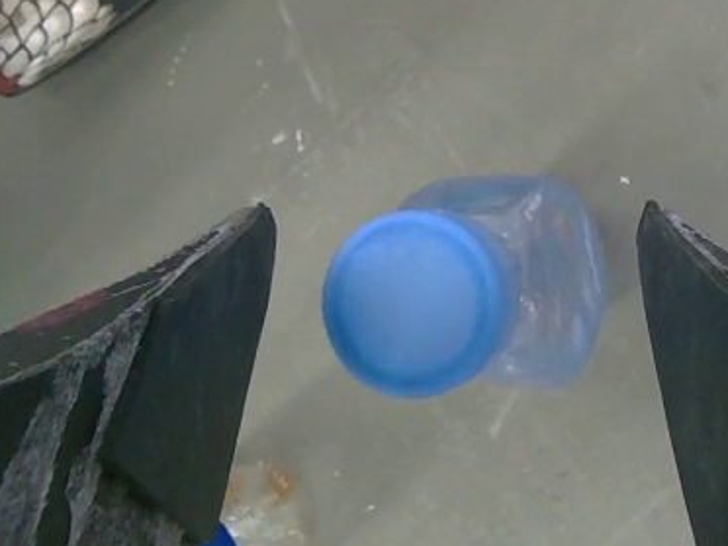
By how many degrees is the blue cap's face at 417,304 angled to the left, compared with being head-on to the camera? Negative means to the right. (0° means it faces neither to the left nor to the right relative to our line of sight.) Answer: 13
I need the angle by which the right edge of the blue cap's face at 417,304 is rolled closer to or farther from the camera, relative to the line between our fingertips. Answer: closer to the camera by 9°
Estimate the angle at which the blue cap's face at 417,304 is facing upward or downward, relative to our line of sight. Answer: downward by 5°
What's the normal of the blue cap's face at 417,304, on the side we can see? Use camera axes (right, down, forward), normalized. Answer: x=-0.28, y=0.05, z=-0.96
